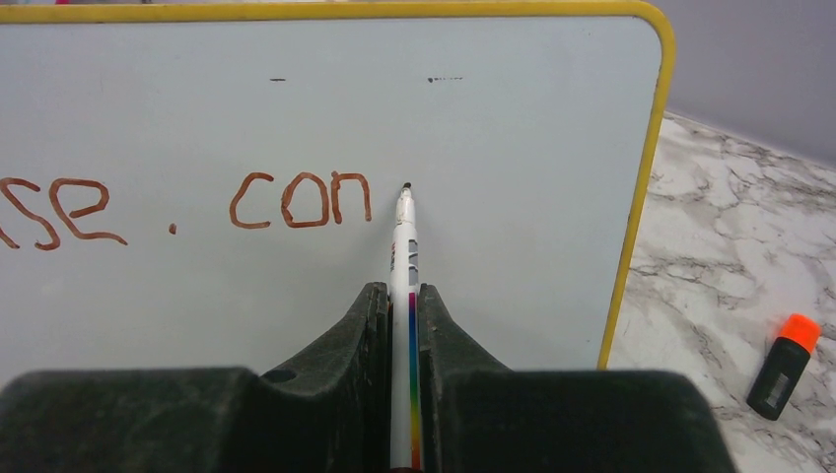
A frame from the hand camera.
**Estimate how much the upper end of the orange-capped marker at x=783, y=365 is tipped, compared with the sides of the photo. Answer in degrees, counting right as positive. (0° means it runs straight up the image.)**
26

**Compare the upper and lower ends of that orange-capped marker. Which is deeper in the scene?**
The upper end

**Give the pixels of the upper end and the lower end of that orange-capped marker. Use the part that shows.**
x=807, y=316 and x=759, y=414

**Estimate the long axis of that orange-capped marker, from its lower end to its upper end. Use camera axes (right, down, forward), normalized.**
[0.68, -0.63, 0.37]

